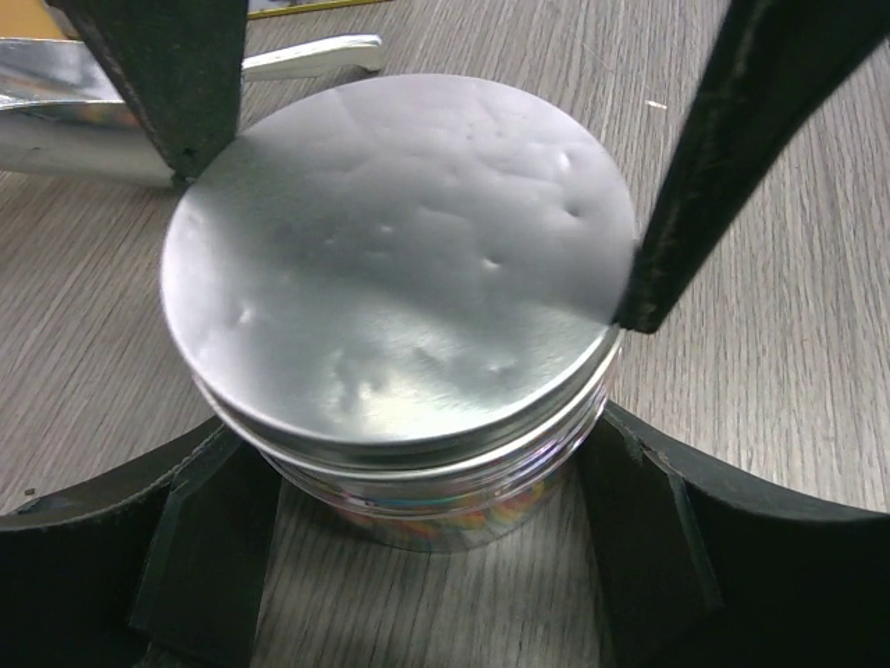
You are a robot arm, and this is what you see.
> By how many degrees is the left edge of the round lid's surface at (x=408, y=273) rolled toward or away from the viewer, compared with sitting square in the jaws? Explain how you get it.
Normal (right, down, forward): [-0.07, -0.49, -0.87]
Line between the fingertips: [1.00, 0.00, 0.01]
Result: 5 deg away from the viewer
